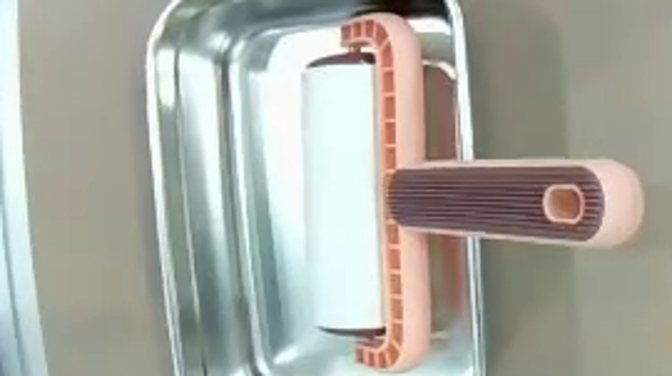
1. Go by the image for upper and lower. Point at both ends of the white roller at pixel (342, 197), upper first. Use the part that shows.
(340, 64) and (346, 331)
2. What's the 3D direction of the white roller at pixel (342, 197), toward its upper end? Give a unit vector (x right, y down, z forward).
(-0.03, -1.00, -0.06)
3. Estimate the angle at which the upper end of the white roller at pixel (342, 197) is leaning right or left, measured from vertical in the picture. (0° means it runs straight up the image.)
1 degree left
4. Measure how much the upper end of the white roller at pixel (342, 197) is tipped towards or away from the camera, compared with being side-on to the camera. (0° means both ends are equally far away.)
4 degrees towards the camera
